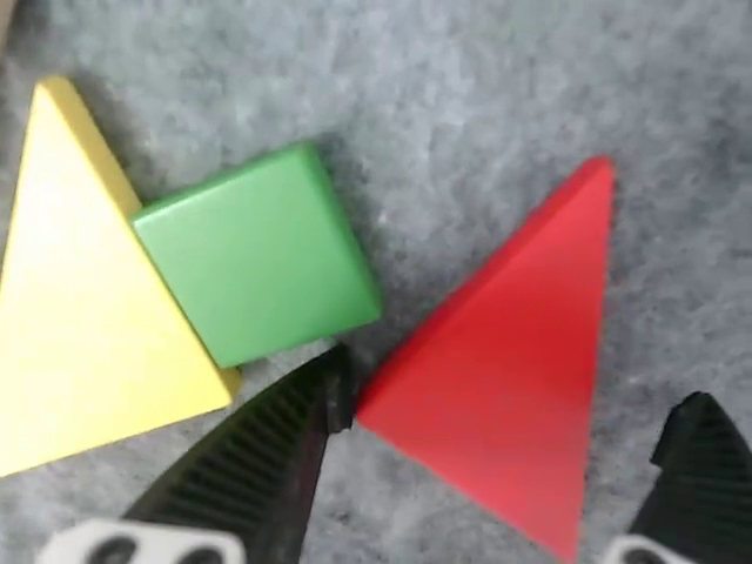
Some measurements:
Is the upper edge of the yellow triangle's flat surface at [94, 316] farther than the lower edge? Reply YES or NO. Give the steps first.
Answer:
Normal (right, down, forward): [-0.02, 0.43, -0.90]
Result: NO
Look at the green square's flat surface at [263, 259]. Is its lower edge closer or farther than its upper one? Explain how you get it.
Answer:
Normal (right, down, forward): [-0.03, 0.45, -0.89]
Result: farther
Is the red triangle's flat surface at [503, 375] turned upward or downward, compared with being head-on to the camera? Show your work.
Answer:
Normal (right, down, forward): [0.01, 0.44, -0.90]
Result: down
